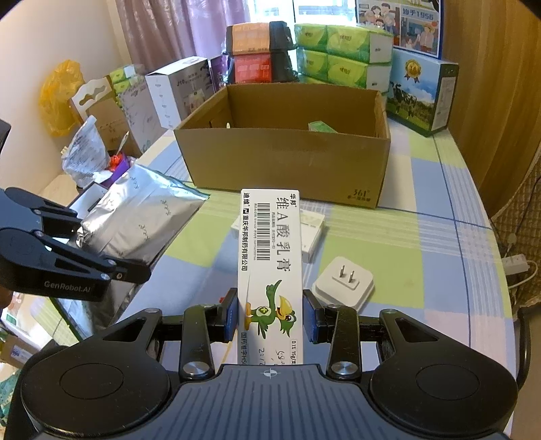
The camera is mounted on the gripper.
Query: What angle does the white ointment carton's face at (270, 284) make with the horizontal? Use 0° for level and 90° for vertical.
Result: 23°
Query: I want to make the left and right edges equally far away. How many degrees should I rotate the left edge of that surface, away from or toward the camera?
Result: Turn it away from the camera by 3°
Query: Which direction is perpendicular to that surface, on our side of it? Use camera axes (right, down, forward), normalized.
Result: [0.05, -0.36, -0.93]
